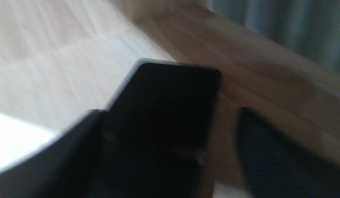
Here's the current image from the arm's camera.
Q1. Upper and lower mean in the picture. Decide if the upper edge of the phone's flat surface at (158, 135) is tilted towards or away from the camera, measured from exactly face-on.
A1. away from the camera

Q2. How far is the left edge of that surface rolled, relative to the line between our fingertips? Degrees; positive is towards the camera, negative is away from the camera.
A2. -5

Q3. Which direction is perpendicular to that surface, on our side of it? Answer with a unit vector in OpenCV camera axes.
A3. [-0.07, -0.74, -0.67]

